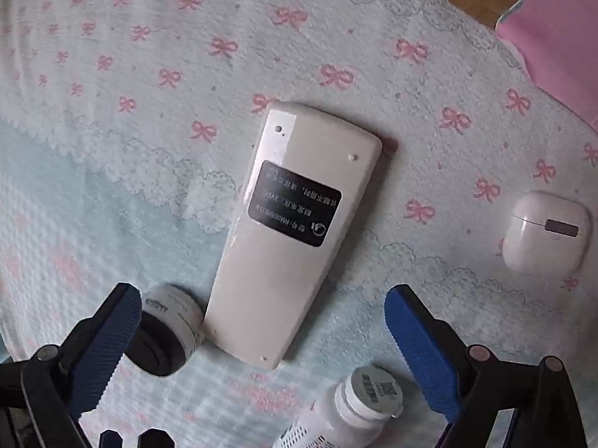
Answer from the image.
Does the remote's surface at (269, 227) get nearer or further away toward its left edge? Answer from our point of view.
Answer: further away
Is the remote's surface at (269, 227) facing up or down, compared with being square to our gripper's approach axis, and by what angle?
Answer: 1° down
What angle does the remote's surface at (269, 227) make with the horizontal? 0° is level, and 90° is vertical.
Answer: 1°
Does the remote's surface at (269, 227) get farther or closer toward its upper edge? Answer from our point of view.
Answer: closer
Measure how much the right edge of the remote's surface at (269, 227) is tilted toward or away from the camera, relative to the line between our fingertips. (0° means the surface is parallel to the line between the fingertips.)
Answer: 19° toward
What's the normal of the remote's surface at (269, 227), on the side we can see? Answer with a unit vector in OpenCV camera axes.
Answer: (-0.22, 0.33, -0.92)
